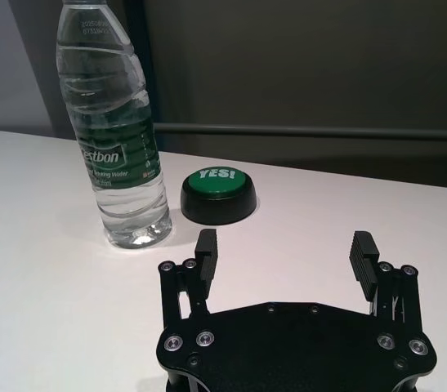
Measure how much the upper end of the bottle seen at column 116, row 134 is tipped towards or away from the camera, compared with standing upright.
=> 2 deg away
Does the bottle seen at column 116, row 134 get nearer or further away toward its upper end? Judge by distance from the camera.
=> nearer
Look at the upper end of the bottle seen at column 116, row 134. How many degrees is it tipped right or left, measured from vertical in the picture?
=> 13 deg left
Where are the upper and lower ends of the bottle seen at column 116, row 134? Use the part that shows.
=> column 84, row 0 and column 143, row 246
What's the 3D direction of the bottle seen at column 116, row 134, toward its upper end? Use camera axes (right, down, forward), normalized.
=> [-0.07, -0.88, -0.47]
